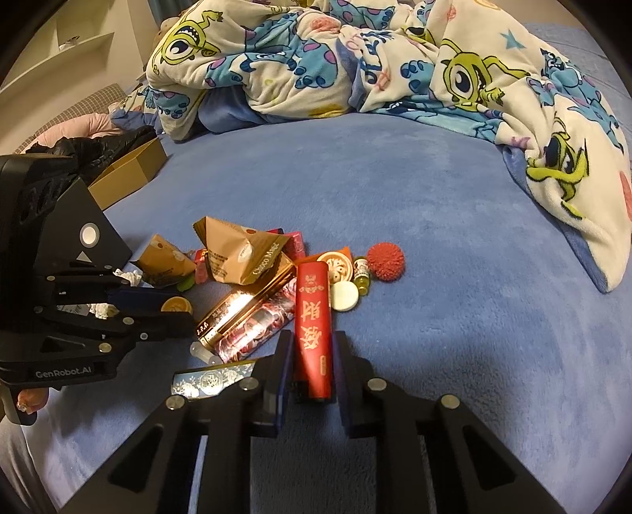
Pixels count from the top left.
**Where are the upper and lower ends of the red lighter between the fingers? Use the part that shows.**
[310, 262] and [318, 400]

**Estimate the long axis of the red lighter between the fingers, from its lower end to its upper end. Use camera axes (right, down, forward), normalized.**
x=-0.06, y=-0.83, z=0.55

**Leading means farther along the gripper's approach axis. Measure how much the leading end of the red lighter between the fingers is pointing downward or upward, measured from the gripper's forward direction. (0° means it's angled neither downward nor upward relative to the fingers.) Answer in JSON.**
{"direction": "up", "degrees": 45}

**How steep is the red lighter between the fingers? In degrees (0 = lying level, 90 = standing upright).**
11 degrees

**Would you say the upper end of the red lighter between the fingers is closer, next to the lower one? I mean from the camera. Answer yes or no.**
no

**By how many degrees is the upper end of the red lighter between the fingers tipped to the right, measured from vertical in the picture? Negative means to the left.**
-3

